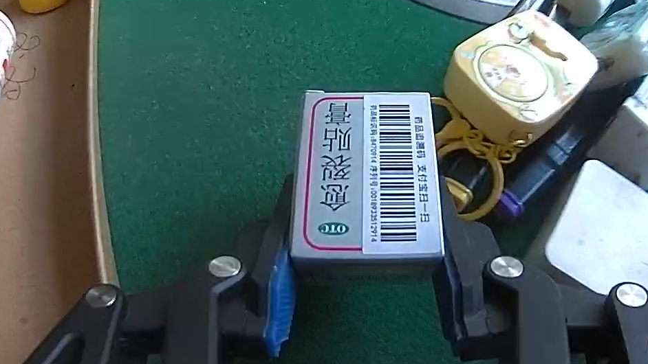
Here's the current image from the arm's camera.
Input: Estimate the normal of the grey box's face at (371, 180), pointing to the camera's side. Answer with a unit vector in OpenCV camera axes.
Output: x=-0.08, y=-0.42, z=-0.91
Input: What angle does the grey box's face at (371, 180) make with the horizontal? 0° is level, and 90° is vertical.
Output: 6°.
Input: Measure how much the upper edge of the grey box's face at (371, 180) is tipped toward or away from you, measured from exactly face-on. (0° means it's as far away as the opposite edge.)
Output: Away by 25°.
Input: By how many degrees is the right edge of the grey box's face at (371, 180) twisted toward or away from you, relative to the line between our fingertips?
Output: Toward by 1°.
